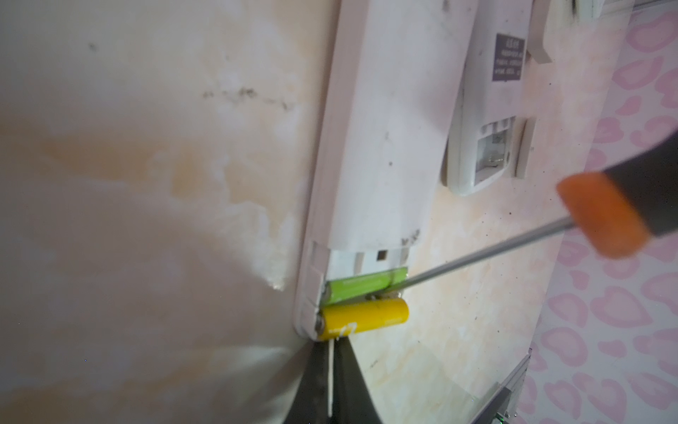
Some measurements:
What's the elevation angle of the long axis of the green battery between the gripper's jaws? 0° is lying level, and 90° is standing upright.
6°.
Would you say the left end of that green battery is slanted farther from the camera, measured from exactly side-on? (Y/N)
N
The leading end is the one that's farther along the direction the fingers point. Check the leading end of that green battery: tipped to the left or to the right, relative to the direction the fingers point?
Right.
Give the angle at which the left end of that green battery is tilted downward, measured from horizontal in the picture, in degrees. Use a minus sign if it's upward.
15
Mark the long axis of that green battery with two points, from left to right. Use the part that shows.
(320, 296) and (408, 272)
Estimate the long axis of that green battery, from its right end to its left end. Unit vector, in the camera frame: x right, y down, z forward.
(-0.83, 0.04, -0.56)
